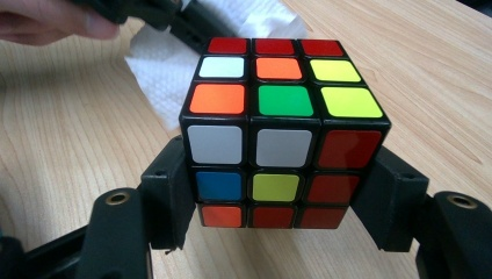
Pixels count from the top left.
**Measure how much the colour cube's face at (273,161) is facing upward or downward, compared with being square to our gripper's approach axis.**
Downward by 21 degrees

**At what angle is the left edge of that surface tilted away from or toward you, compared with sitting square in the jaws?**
Toward me by 1 degree

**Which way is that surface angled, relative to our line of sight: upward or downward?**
Downward

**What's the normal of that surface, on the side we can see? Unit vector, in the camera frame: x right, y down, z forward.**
[0.01, 0.63, -0.77]

